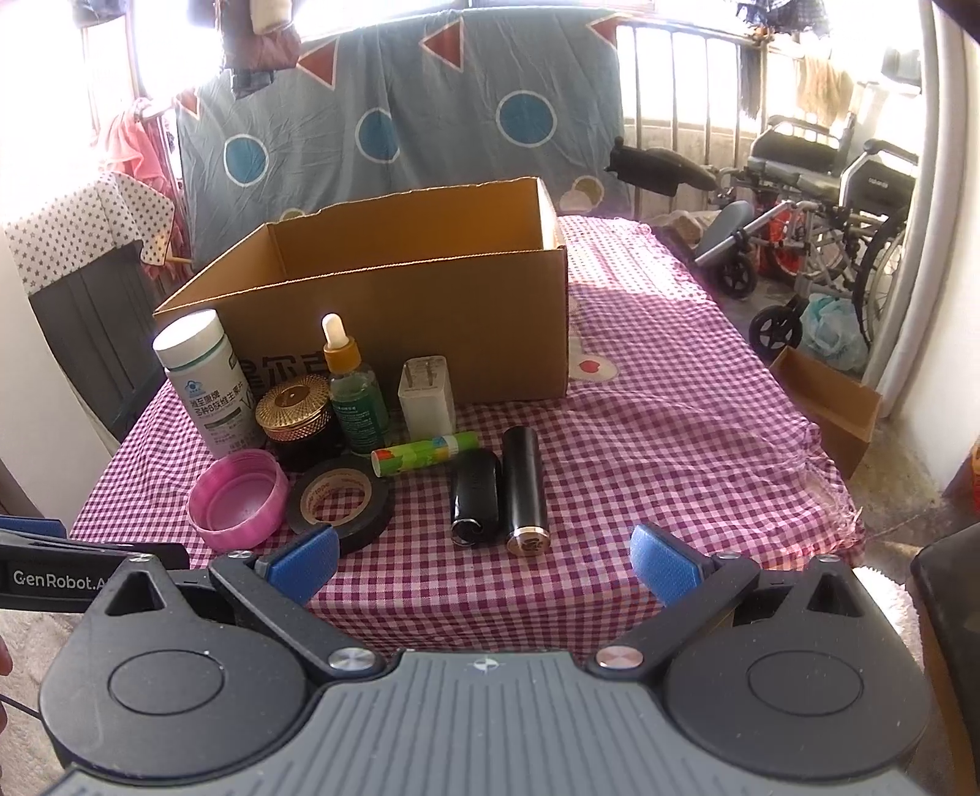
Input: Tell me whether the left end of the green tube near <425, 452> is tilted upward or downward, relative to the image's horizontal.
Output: Down
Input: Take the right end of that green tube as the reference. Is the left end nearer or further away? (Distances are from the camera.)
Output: Nearer
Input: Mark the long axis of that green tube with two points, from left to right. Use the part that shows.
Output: <372, 467> and <479, 438>
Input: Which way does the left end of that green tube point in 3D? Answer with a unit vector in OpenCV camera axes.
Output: [-0.86, 0.20, -0.48]
